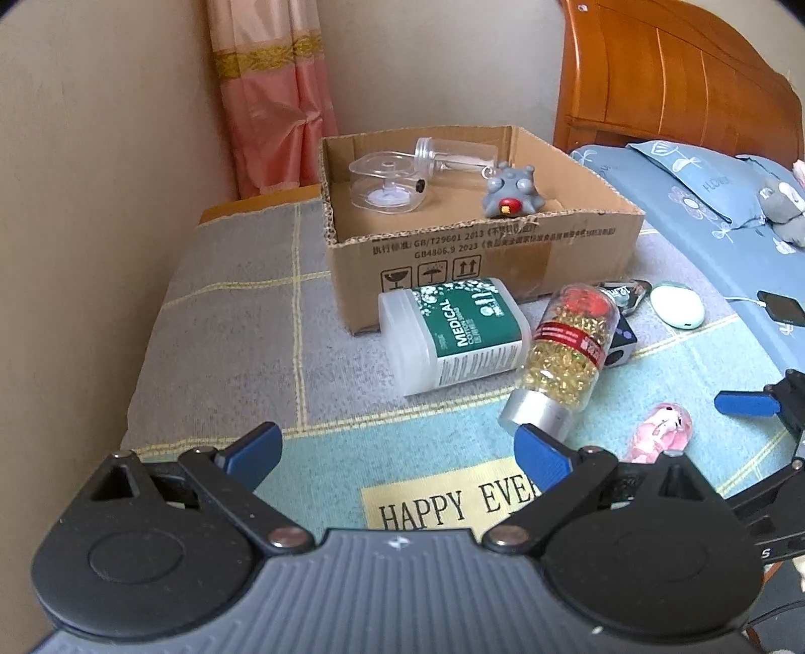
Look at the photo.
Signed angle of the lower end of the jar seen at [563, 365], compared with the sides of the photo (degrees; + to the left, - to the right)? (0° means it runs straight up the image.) 22
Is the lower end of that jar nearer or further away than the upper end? nearer
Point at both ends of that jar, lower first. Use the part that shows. [528, 442] and [592, 286]
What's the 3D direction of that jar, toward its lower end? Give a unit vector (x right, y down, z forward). (-0.50, 0.82, -0.28)
